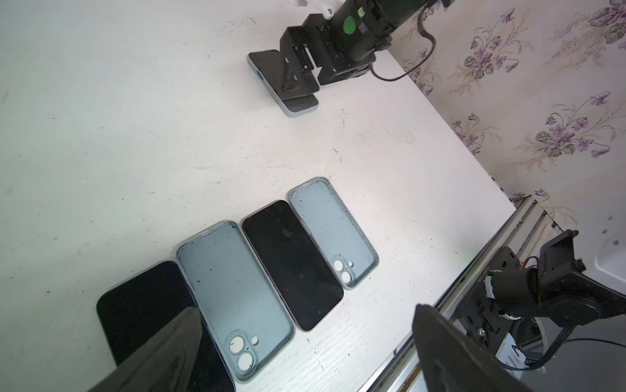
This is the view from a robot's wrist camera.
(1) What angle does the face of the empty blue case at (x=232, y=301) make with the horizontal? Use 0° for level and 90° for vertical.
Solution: 1°
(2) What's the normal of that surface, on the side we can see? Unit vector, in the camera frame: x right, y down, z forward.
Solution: x=0.34, y=-0.42, z=-0.84
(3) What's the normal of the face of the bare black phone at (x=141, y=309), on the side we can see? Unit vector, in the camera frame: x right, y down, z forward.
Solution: x=0.35, y=-0.41, z=-0.84
